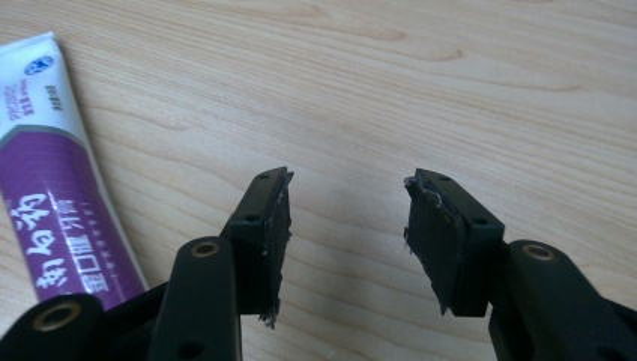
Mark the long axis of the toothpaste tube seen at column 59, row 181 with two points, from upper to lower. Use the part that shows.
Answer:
column 19, row 32 and column 93, row 314
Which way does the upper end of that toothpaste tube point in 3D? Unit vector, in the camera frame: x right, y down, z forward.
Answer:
(-0.51, -0.77, 0.39)
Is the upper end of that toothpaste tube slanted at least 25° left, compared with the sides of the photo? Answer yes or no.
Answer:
No.
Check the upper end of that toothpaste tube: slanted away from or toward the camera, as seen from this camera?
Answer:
Away from the camera.
